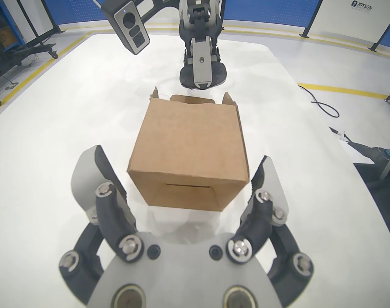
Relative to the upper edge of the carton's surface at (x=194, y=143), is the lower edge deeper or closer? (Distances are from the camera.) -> Closer.
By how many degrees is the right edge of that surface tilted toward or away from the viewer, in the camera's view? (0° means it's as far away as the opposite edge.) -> Away from the viewer by 5 deg.
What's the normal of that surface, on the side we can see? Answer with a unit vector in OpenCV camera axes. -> (0.07, -0.59, -0.80)
